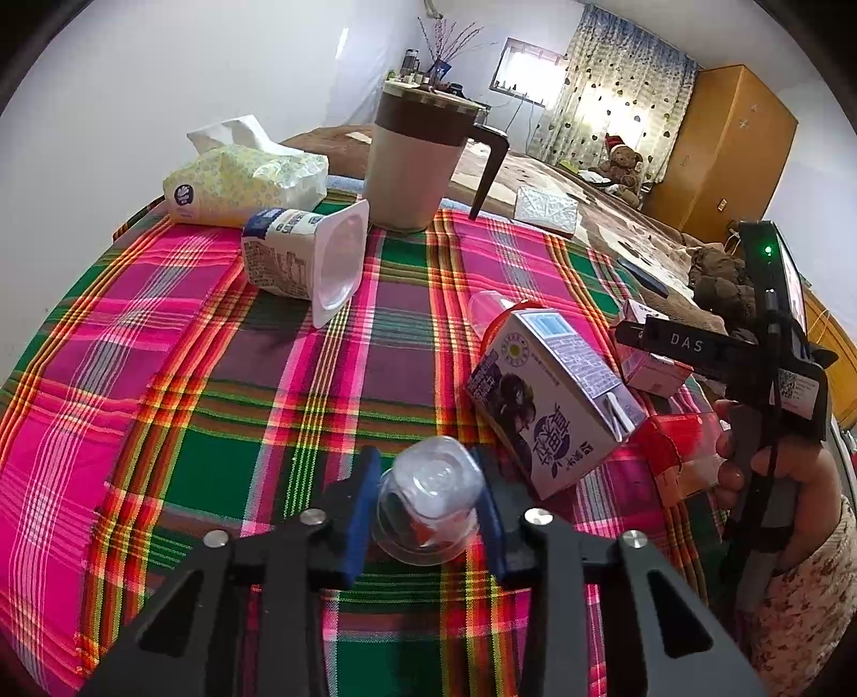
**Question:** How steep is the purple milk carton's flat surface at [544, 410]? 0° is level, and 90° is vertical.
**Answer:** 83°

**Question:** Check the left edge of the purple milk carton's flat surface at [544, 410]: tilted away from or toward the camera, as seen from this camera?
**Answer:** Away from the camera

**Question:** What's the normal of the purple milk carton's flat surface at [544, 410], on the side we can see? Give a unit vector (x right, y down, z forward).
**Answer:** (-0.81, 0.11, -0.58)

